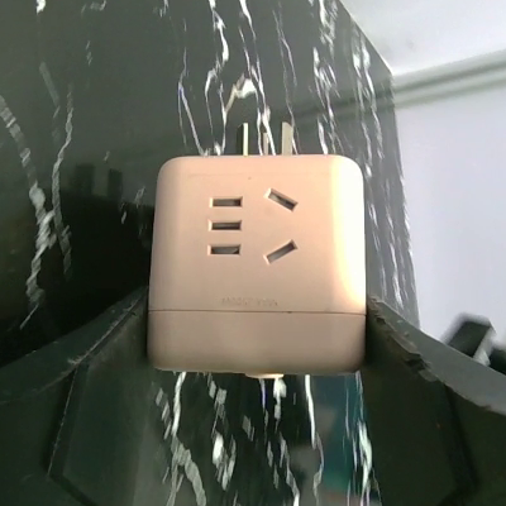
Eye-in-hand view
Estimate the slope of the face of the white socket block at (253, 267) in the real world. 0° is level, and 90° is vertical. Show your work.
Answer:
Normal (right, down, forward): (-0.07, -0.23, -0.97)
Up: (0.88, -0.10, -0.47)
Result: 65 degrees
